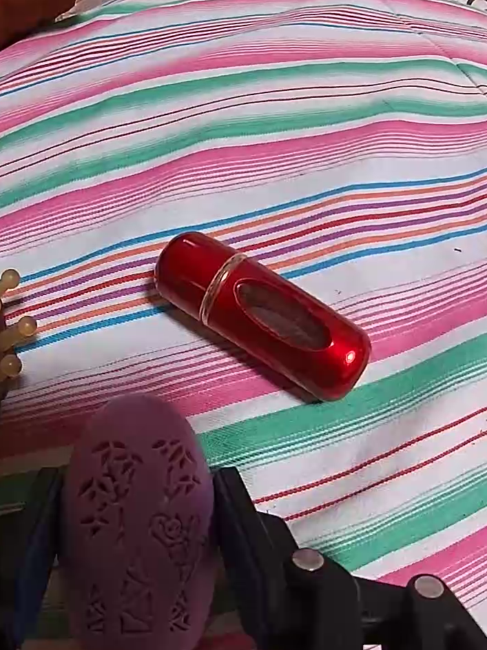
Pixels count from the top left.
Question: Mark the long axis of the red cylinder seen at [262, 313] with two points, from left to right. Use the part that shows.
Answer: [161, 253] and [359, 377]

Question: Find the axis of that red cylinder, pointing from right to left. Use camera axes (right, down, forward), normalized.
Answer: x=-0.83, y=-0.52, z=0.20

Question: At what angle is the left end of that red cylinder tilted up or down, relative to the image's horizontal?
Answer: 32 degrees up

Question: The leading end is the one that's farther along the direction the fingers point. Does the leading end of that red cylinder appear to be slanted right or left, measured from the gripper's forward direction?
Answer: left

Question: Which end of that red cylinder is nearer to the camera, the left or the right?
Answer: right

